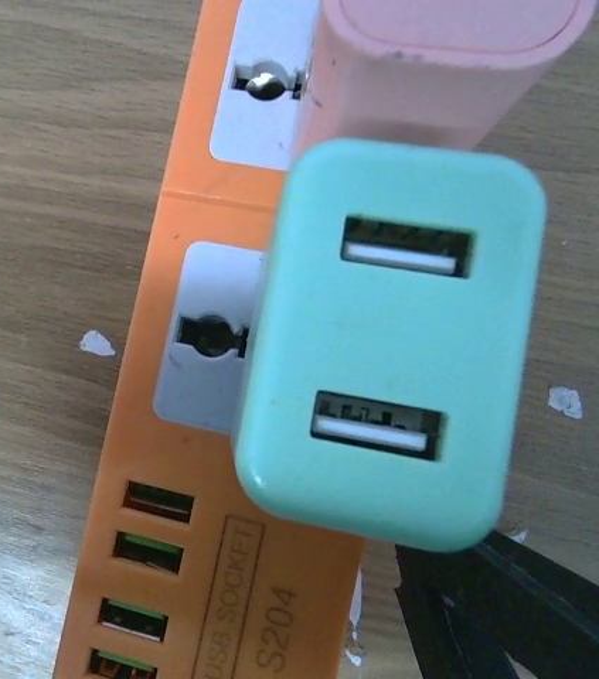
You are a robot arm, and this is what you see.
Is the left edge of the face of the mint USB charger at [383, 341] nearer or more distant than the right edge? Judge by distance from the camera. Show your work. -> Normal (right, down, forward): (0.10, -0.10, -0.99)
Result: nearer
